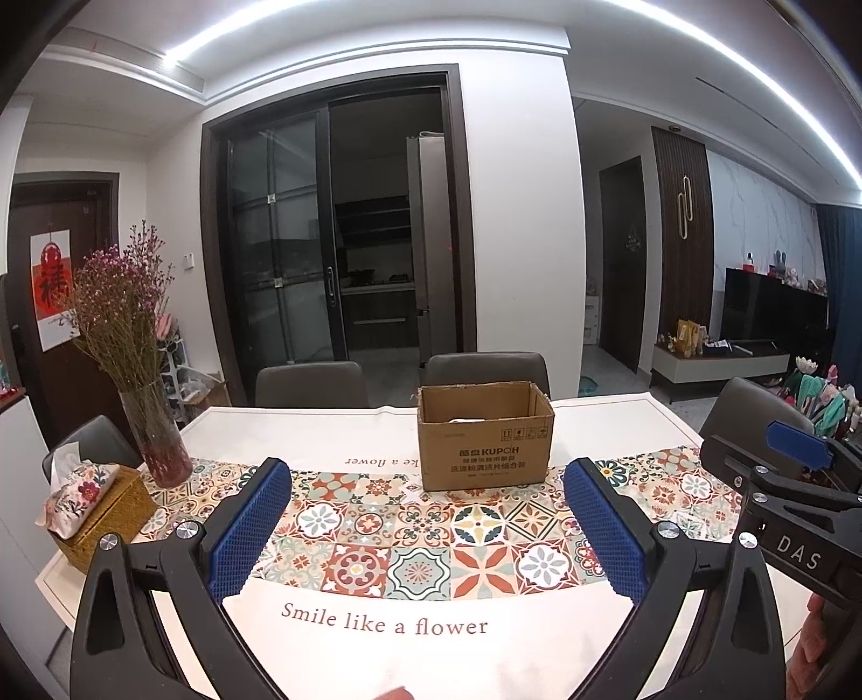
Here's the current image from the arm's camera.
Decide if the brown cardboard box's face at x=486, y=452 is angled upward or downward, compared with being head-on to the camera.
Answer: Down
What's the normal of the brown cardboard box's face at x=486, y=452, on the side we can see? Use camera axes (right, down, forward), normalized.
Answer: x=-0.01, y=0.32, z=-0.95
